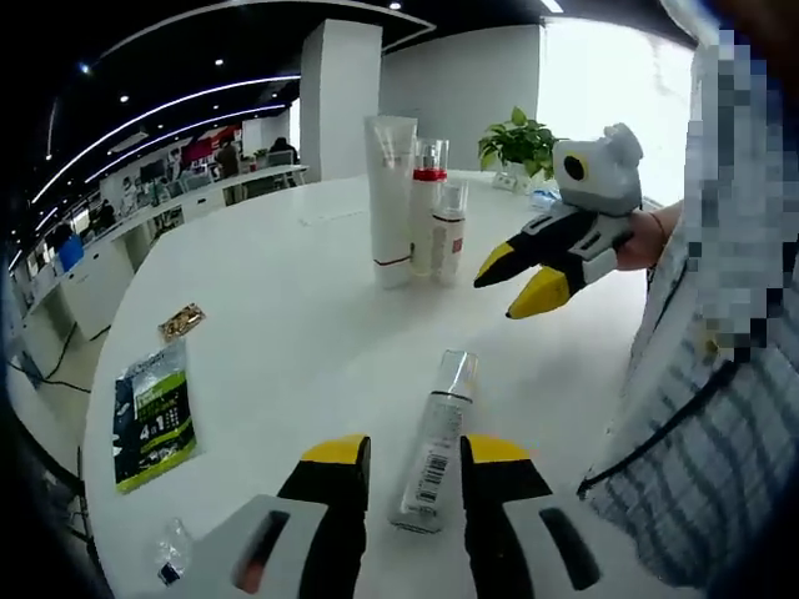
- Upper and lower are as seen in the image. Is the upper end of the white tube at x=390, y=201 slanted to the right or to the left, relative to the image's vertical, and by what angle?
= 0 degrees.
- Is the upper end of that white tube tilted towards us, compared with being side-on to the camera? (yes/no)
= Yes.
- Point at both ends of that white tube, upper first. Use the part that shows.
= x=390, y=115 and x=391, y=287
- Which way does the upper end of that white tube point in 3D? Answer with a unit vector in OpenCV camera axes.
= (-0.01, -0.87, -0.50)
